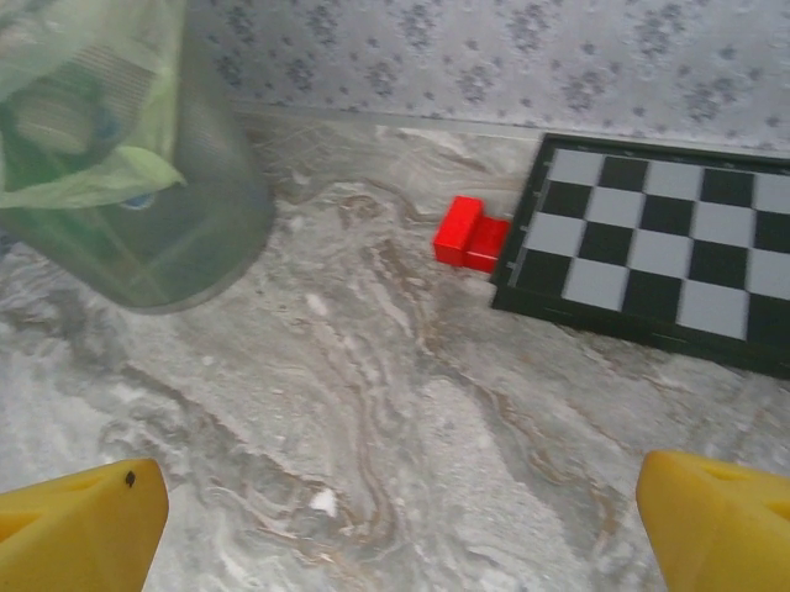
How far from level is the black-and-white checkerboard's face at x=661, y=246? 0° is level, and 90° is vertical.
0°
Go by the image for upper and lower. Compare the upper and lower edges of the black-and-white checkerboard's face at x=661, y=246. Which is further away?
upper
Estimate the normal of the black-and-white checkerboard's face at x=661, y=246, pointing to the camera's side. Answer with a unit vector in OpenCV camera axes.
x=-0.20, y=-0.53, z=-0.82
